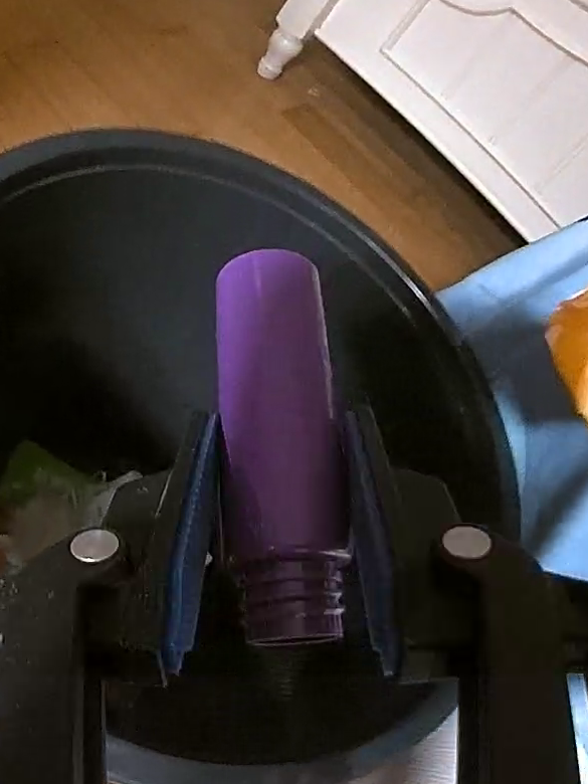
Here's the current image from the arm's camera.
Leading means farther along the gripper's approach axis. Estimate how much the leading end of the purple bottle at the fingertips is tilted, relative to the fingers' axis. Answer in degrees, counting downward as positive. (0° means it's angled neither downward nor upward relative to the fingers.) -44
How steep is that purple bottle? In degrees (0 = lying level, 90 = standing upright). 9 deg.
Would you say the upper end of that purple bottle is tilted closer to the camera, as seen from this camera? Nope.
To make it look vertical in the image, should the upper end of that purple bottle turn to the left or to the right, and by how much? Turn it to the right by 3 deg.
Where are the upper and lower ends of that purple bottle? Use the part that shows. (271, 250) and (290, 643)
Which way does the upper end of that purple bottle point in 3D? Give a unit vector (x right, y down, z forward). x=-0.05, y=-0.94, z=0.34
